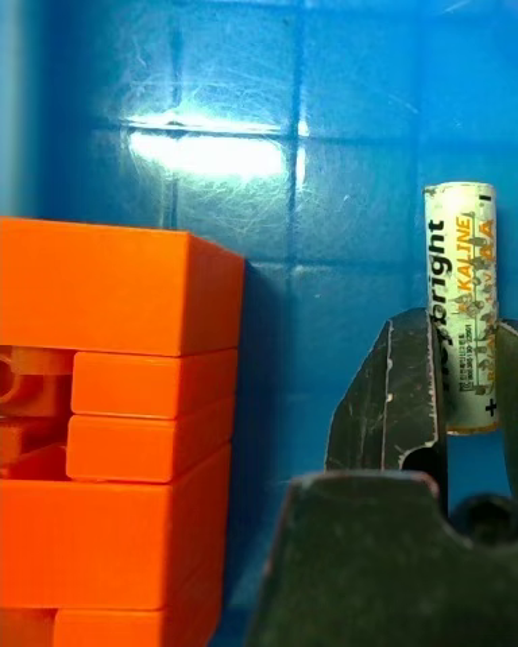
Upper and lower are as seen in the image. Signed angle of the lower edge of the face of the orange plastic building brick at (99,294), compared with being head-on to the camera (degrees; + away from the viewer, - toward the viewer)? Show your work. Normal (right, down, forward): (-0.19, -0.01, -0.98)
Result: -3
